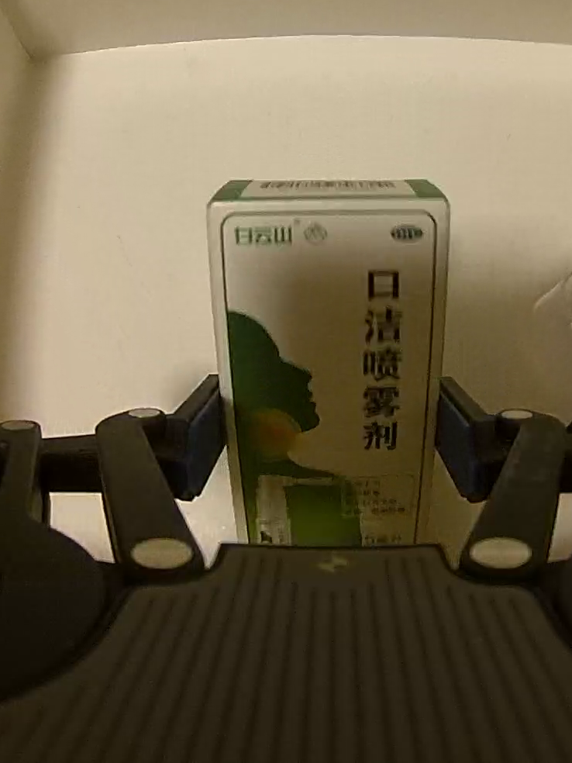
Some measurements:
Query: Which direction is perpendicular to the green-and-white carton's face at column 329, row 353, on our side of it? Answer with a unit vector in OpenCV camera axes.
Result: (-0.07, 0.38, -0.92)
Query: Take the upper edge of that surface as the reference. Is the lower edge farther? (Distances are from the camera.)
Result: Yes
